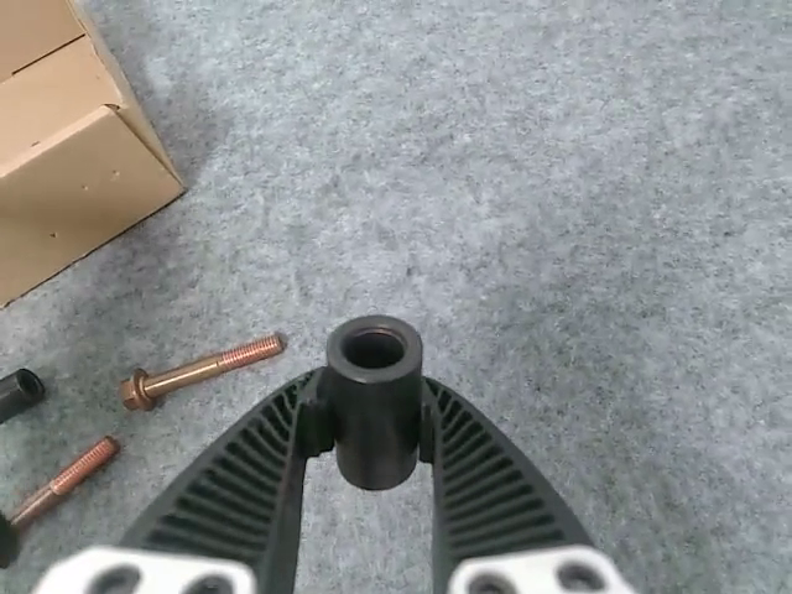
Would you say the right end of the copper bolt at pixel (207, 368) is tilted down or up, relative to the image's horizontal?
up
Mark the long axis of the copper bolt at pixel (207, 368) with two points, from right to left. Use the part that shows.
(283, 342) and (121, 397)
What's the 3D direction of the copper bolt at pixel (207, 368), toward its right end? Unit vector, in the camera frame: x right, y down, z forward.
[0.94, -0.32, 0.06]
